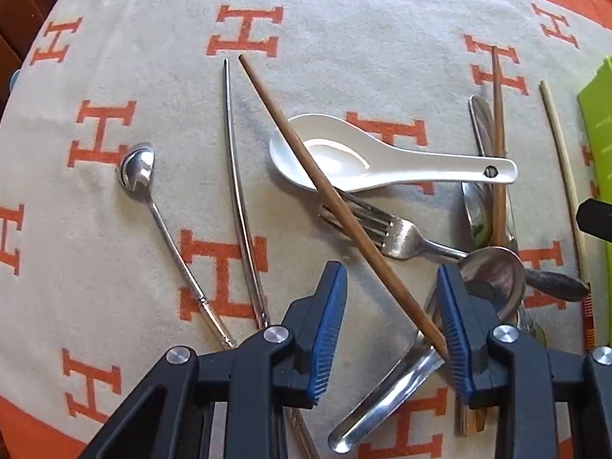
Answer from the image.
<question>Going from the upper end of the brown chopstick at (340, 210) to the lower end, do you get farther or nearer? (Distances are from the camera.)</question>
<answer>Nearer</answer>
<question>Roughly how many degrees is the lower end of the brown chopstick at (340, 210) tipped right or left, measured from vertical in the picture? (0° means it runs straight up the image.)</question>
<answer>35 degrees right</answer>
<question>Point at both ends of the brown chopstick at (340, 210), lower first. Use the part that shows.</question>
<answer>(449, 356) and (241, 56)</answer>
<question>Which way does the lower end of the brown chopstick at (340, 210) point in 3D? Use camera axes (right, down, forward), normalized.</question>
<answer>x=0.56, y=0.82, z=-0.12</answer>
